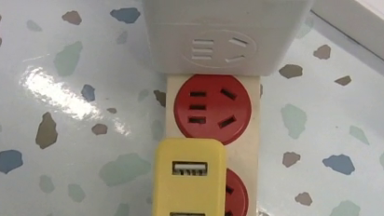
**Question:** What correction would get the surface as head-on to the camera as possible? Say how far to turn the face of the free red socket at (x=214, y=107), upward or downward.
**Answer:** Turn it down by 16°.

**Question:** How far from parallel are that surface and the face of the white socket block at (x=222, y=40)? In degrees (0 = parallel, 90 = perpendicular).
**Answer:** 85°.

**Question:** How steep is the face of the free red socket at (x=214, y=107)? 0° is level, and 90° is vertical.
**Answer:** 8°.

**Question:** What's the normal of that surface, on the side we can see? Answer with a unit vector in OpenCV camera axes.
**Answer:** [-0.02, -0.28, -0.96]

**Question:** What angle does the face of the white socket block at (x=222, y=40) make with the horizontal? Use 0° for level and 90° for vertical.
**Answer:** 87°.

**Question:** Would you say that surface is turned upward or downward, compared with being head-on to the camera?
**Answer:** Down.

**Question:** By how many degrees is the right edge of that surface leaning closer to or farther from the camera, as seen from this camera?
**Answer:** Closer by 4°.

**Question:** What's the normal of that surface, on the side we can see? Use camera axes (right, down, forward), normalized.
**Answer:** [-0.06, 0.93, -0.37]

